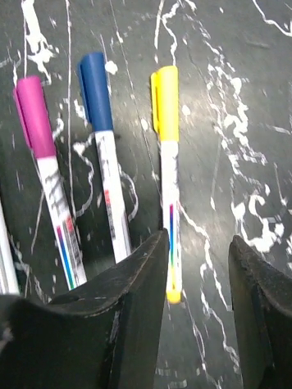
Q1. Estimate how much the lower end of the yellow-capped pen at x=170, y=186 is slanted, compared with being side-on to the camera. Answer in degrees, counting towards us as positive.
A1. -8

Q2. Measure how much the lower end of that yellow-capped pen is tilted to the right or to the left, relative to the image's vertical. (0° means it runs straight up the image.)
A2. 3 degrees to the right.

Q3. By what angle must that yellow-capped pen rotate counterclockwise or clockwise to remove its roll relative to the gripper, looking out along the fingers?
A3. Turn it 3 degrees clockwise.

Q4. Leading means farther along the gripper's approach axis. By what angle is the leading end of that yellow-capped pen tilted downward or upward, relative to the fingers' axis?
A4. 50 degrees upward.

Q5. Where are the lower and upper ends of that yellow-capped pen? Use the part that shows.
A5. x=177, y=303 and x=163, y=66

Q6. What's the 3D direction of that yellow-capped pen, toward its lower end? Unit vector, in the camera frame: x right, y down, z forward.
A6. x=0.07, y=0.99, z=0.14

